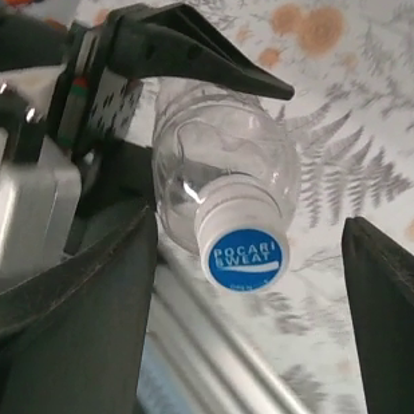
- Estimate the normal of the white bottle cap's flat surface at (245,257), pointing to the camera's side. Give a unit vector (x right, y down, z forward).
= x=0.04, y=0.43, z=-0.90
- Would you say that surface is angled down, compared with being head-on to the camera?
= Yes.
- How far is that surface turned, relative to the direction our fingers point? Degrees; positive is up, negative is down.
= 29
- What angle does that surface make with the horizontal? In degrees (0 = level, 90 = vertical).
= 53°.
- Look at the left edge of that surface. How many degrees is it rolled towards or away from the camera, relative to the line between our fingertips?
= Towards by 7°.
